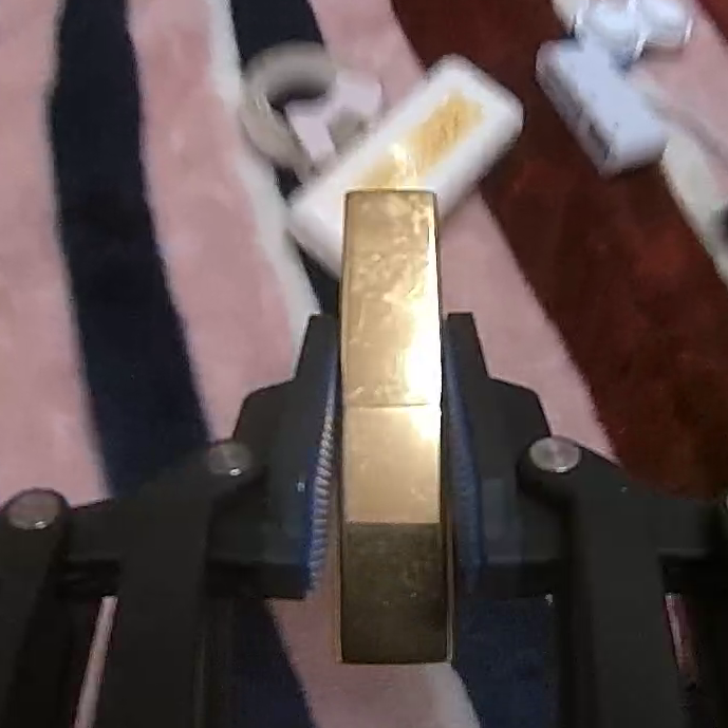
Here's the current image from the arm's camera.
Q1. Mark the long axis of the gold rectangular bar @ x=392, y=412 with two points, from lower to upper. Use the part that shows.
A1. x=397, y=667 and x=387, y=152

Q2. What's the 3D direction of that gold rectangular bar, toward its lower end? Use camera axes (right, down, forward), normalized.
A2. [0.00, 0.97, -0.25]

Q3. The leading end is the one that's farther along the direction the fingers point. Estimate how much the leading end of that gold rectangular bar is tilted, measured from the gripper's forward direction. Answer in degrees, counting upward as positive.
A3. 43

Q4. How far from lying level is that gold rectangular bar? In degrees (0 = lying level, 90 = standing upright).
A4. 5 degrees

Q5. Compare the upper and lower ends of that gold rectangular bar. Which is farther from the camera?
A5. the upper end

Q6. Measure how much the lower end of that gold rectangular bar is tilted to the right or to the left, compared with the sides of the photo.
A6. to the right by 1 degree

